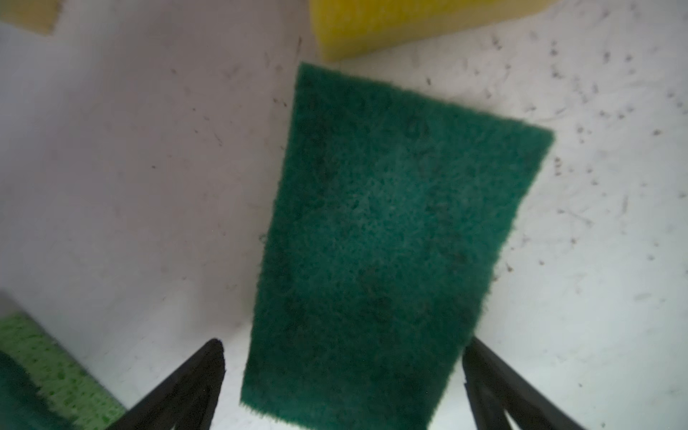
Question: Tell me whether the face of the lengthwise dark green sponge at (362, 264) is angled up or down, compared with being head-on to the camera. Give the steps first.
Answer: Normal (right, down, forward): x=-0.08, y=0.21, z=-0.97
Result: down

